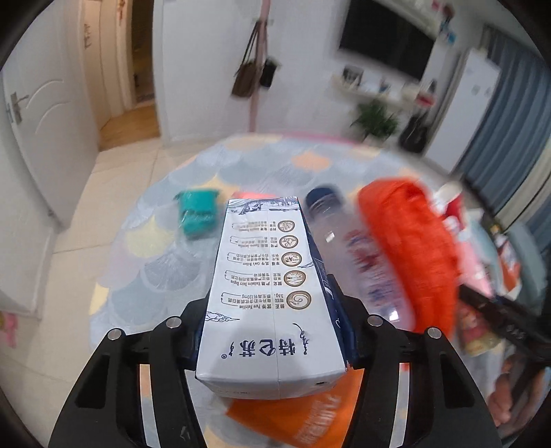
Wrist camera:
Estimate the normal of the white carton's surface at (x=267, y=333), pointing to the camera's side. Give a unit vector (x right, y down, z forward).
[-0.01, -0.85, -0.53]
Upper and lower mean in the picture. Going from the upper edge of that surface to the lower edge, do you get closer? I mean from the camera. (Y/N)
Y
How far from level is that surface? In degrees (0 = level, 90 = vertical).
22 degrees
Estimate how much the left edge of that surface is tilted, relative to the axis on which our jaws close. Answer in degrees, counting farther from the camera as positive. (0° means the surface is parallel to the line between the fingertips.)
1
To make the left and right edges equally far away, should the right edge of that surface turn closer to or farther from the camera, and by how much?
turn it 2 degrees farther from the camera
